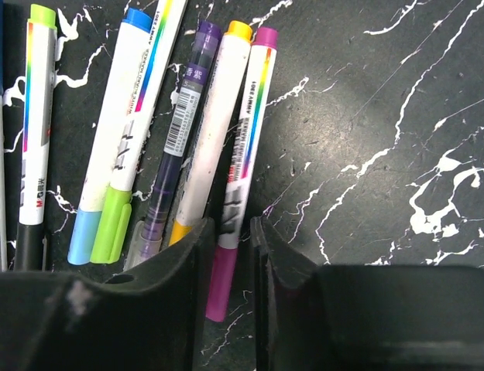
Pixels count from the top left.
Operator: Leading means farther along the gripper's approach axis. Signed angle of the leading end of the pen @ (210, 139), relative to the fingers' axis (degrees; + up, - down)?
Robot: 55
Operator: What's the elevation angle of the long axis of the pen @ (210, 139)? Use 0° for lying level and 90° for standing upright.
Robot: 1 degree
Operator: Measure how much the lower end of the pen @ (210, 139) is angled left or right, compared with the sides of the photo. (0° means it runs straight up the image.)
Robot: 14 degrees left
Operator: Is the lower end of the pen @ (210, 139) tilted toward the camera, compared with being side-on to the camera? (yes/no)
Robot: no
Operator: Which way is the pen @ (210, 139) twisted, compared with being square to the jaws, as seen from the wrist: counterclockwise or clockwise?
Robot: clockwise
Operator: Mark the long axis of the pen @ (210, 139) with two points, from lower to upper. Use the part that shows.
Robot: (183, 247) and (240, 22)
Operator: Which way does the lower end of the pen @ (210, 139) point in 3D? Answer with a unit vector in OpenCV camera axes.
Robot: [-0.27, 0.93, 0.24]
